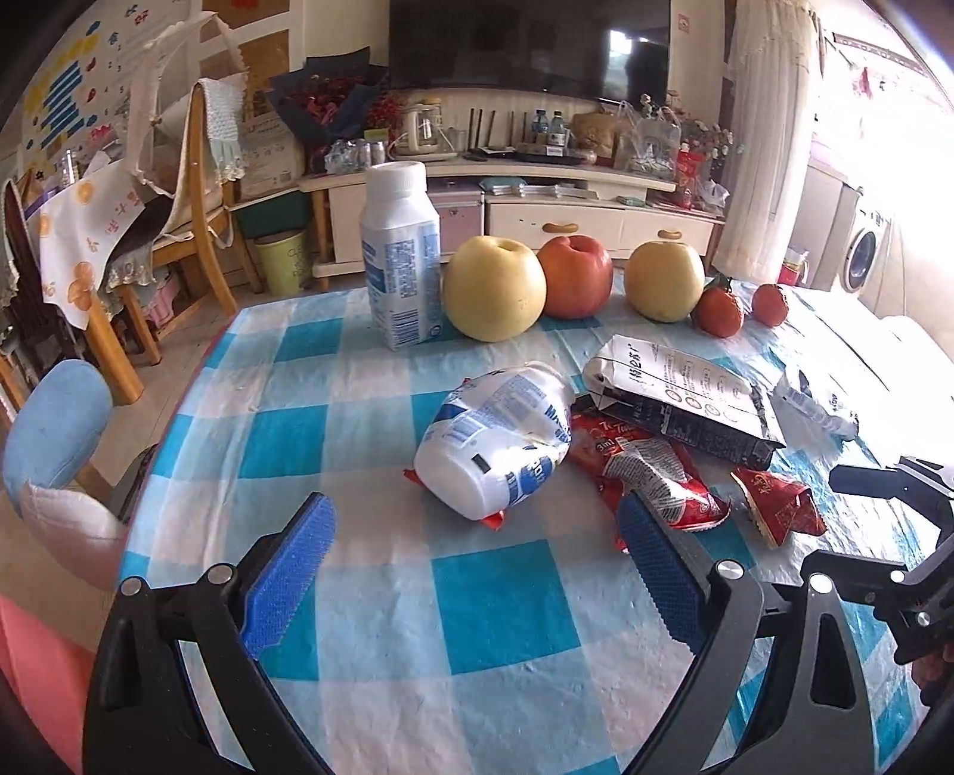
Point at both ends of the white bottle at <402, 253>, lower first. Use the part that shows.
<415, 347> and <392, 161>

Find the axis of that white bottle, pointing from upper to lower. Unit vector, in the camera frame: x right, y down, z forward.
[0.04, 0.78, 0.62]

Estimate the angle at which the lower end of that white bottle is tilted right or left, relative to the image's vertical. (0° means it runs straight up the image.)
right by 7 degrees

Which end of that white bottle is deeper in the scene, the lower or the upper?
the lower end

